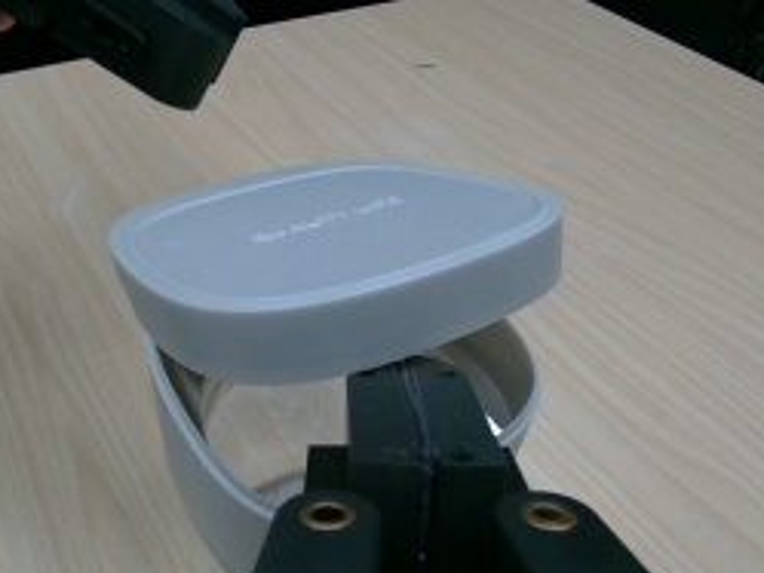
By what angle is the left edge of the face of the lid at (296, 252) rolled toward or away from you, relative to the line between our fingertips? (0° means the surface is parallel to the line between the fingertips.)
6 degrees away from me
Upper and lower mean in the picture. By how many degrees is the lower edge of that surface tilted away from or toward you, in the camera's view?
63 degrees toward me
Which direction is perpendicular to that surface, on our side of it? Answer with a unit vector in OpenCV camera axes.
(-0.06, -0.86, -0.51)
